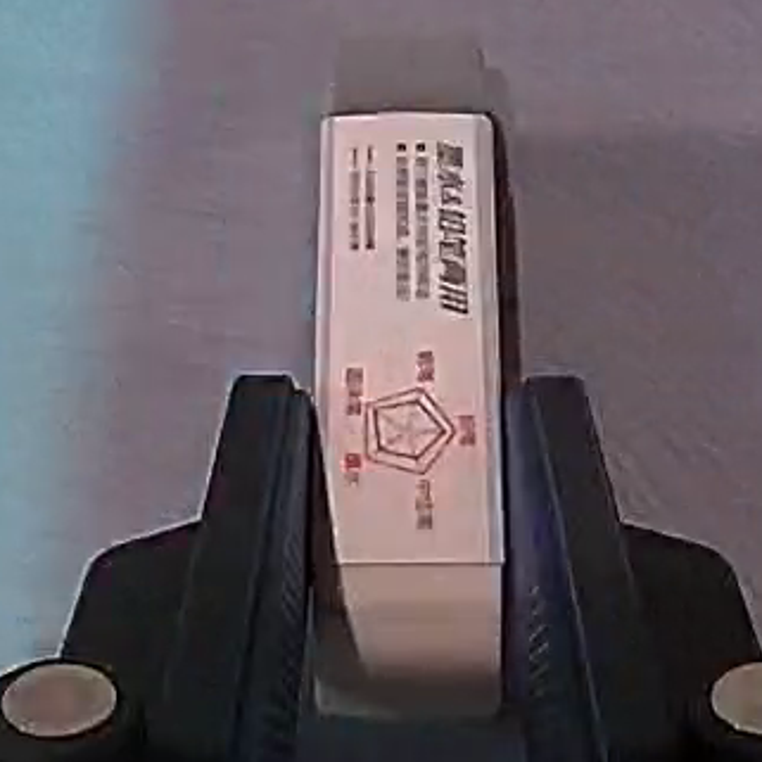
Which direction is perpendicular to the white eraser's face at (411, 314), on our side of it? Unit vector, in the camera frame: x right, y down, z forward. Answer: x=0.03, y=-0.52, z=-0.86
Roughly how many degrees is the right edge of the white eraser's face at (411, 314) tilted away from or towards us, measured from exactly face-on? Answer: away from us by 3°
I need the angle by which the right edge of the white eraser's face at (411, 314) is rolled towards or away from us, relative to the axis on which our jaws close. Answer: away from us by 2°
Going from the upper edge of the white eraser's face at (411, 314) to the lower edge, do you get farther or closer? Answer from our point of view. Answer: closer
